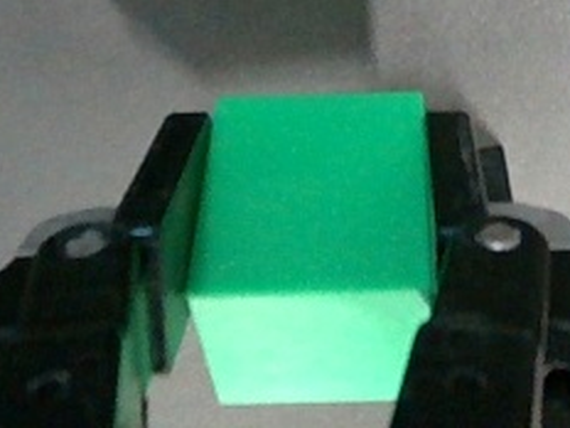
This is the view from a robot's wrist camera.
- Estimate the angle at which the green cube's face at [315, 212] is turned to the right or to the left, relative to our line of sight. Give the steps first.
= Normal (right, down, forward): x=-0.08, y=-0.49, z=-0.87
Result: To the left by 4 deg.
